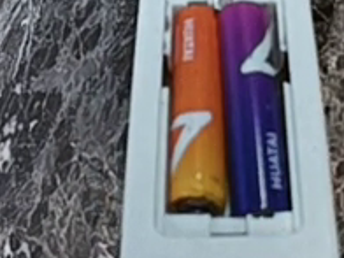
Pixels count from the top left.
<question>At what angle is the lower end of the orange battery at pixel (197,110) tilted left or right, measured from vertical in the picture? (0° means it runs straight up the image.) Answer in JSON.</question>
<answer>{"direction": "none", "degrees": 0}</answer>
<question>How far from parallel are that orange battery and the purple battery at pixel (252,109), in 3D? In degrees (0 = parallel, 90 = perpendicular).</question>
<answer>2°</answer>
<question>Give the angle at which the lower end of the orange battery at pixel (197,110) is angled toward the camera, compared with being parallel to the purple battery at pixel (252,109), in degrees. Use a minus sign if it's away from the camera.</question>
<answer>1</answer>
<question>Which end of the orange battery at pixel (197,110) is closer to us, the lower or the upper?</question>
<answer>The lower end</answer>
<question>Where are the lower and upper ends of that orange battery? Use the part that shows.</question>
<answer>(198,215) and (197,5)</answer>
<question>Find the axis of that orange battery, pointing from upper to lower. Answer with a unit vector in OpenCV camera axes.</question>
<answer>x=-0.02, y=0.86, z=-0.50</answer>
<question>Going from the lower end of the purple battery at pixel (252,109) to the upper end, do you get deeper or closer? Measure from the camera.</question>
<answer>Deeper</answer>
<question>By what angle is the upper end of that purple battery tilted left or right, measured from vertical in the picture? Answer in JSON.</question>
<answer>{"direction": "left", "degrees": 5}</answer>
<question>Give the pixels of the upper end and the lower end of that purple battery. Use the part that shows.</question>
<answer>(242,3) and (260,215)</answer>
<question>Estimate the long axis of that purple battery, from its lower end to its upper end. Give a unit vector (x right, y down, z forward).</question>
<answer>x=0.00, y=-0.88, z=0.48</answer>
